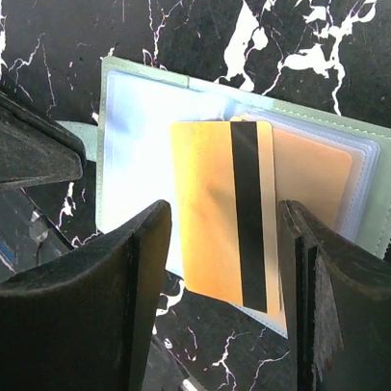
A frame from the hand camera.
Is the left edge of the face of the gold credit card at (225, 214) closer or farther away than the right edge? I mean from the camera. Farther away.
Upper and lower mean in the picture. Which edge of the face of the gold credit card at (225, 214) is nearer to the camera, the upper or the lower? Upper.
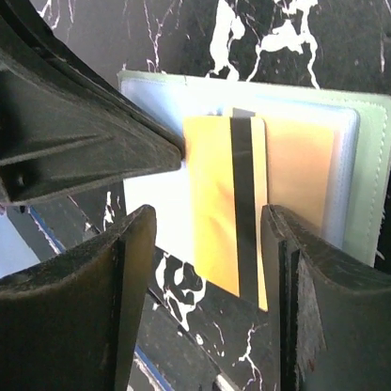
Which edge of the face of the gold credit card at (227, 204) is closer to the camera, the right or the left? Right.
